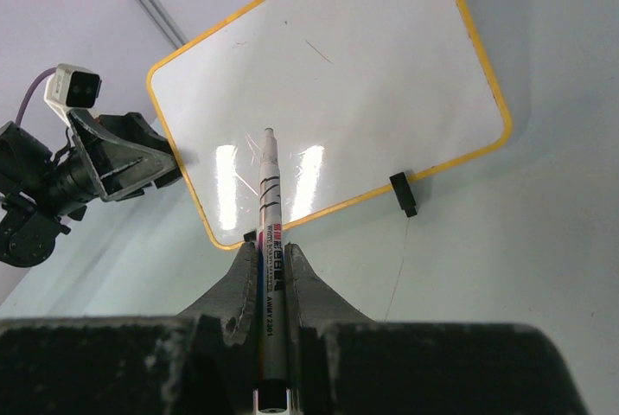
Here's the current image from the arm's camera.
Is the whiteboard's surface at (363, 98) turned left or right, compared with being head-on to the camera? Left
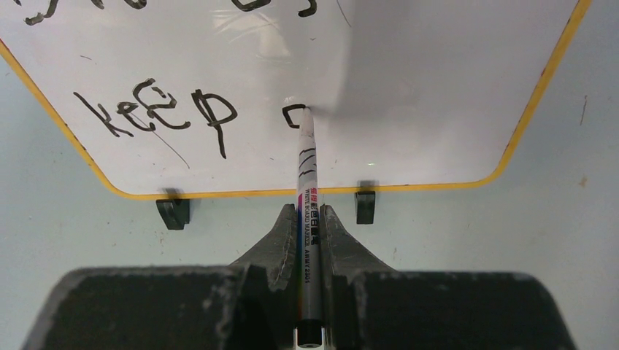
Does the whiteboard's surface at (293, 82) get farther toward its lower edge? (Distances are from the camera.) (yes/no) Yes
